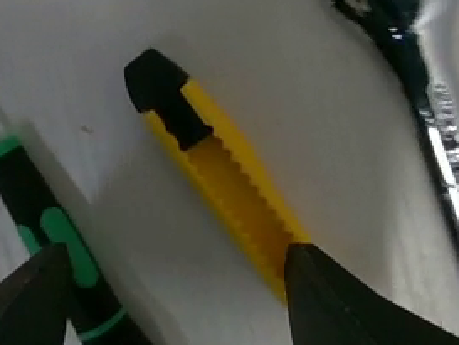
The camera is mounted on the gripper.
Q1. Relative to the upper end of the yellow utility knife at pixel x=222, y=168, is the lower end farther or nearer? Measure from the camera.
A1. Farther

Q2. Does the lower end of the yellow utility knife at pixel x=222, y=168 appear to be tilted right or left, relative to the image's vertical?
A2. Right

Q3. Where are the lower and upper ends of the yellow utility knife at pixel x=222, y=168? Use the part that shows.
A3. x=305, y=284 and x=139, y=55

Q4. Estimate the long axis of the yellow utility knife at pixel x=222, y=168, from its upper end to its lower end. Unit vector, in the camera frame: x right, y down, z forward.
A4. x=0.58, y=0.79, z=0.20

